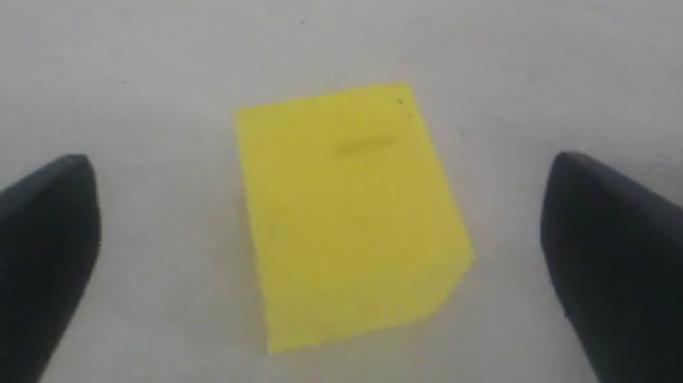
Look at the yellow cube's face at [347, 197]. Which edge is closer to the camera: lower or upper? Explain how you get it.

Normal (right, down, forward): [0.10, -0.42, -0.90]
Result: The lower edge.

